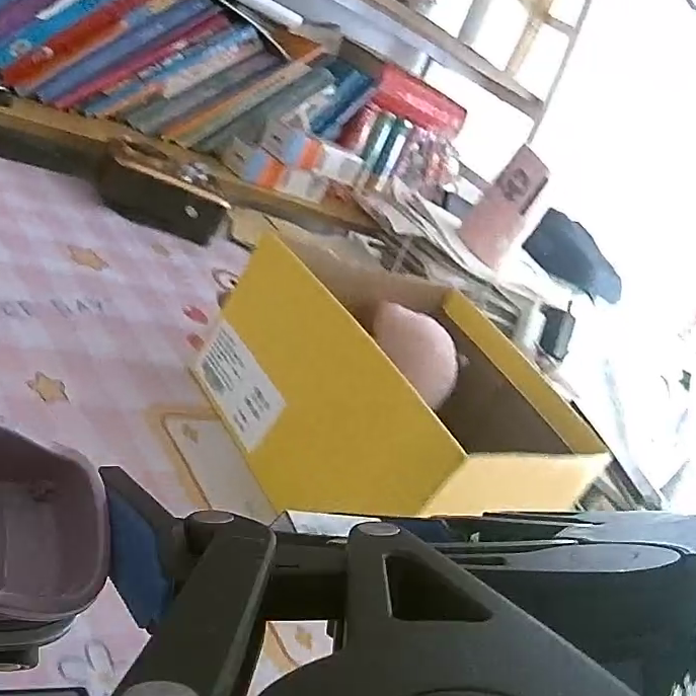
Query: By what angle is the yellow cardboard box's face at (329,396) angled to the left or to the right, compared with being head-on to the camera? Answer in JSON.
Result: {"direction": "left", "degrees": 42}
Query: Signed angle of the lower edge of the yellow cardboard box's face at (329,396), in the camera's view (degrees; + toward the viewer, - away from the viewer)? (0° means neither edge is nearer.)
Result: 7
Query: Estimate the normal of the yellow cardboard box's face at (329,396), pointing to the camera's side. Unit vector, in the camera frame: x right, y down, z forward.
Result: [-0.65, -0.13, -0.75]
